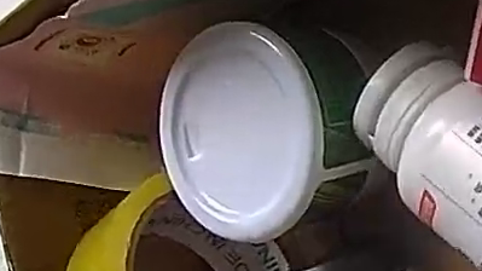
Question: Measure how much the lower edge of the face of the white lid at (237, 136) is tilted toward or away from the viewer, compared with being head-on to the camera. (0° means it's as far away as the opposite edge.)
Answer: away from the viewer by 6°

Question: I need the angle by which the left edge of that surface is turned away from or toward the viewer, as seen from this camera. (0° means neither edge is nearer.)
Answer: away from the viewer by 43°

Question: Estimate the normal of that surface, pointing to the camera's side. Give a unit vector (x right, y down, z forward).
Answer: x=-0.68, y=0.08, z=-0.73

